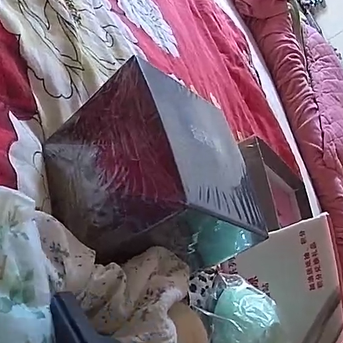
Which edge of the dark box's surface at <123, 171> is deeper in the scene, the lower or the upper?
the upper edge
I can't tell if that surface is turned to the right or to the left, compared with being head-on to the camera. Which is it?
to the left
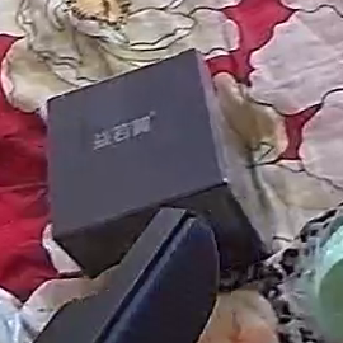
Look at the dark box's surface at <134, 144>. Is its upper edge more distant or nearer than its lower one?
more distant
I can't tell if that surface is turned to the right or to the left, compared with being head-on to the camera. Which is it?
to the left
